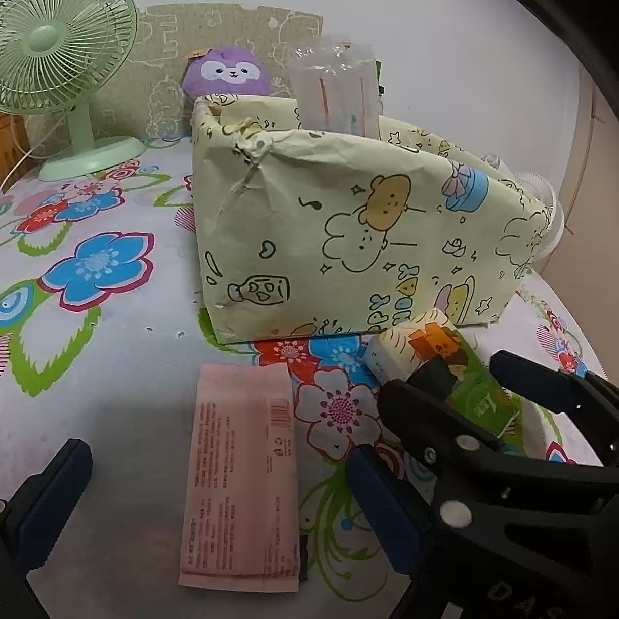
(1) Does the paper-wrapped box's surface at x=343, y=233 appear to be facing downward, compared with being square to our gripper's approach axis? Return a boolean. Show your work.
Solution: Normal (right, down, forward): [0.33, 0.70, -0.63]
Fingers: [-0.30, -0.13, 0.95]
Result: True
